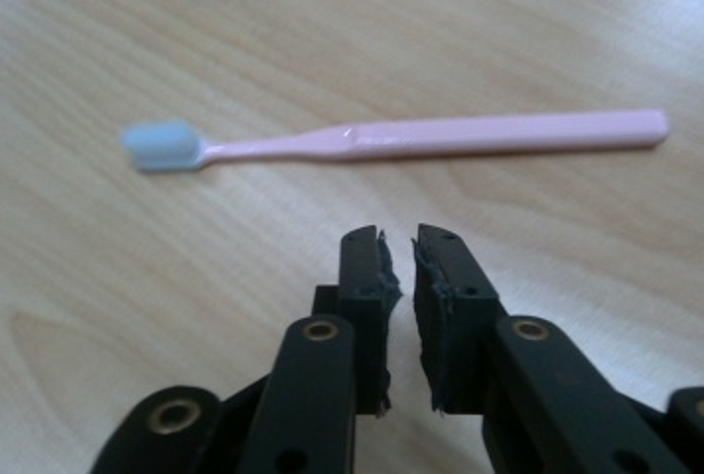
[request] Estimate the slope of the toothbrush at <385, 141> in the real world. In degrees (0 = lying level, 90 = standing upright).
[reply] 0 deg
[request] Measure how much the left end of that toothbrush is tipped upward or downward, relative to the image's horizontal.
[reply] 3 deg downward
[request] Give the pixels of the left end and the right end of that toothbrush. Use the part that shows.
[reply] <125, 158> and <667, 125>
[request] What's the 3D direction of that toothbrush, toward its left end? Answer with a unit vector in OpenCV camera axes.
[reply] (-0.99, 0.04, 0.12)
